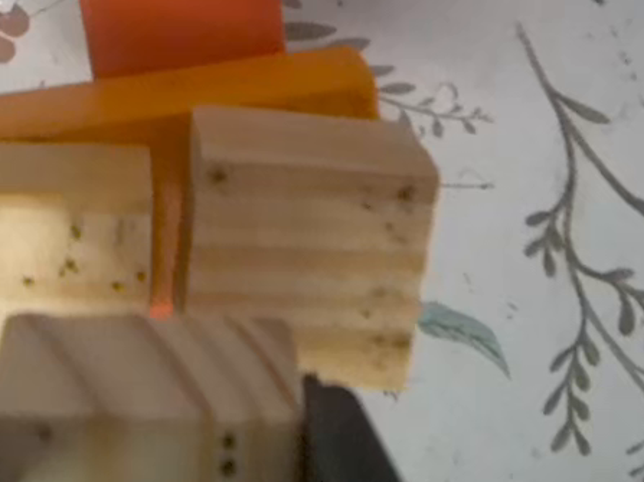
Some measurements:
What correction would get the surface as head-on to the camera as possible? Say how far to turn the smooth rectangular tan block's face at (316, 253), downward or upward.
Turn it up by 32 deg.
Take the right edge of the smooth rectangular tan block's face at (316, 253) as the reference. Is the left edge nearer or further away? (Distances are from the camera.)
Nearer.
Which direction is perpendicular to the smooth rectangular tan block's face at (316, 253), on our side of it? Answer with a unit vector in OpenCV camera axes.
(0.21, 0.51, -0.83)
